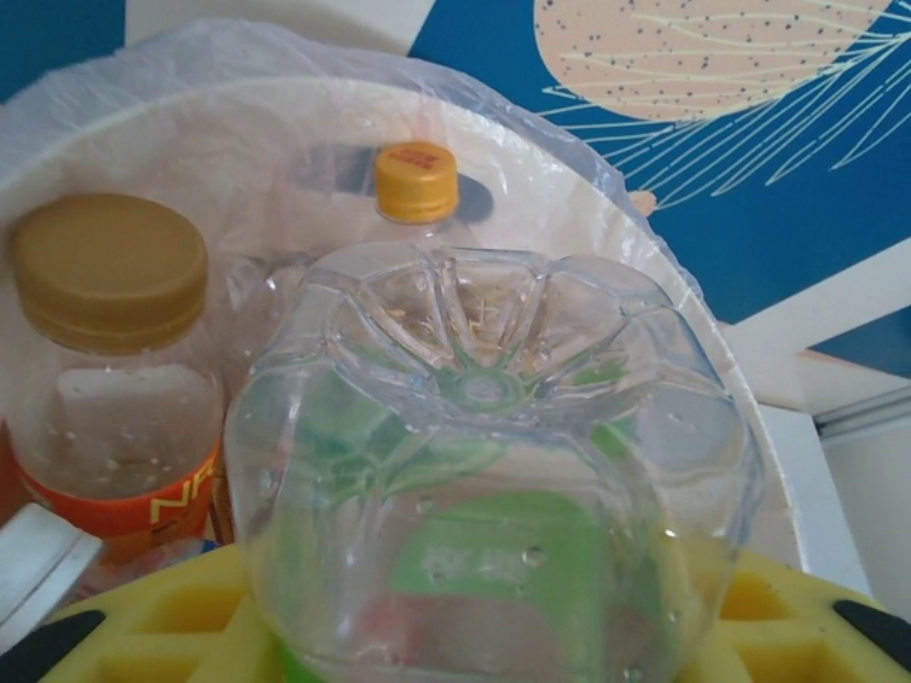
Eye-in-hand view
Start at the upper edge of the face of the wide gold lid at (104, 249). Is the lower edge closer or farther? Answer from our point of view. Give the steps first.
Normal (right, down, forward): (0.43, -0.53, -0.73)
Result: Closer
